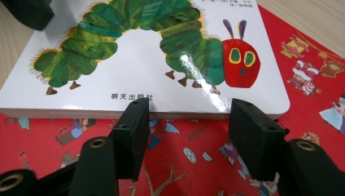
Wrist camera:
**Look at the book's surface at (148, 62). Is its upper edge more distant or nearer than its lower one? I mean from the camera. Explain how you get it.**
Normal (right, down, forward): [0.02, -0.46, -0.89]
Result: more distant

